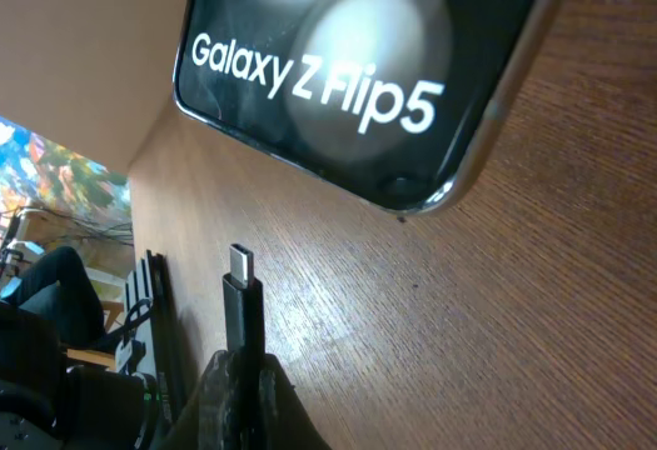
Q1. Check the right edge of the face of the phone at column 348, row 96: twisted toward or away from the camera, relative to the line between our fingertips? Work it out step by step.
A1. Normal (right, down, forward): [-0.57, 0.04, -0.82]
Line between the fingertips: [0.98, 0.01, 0.18]
Result: toward

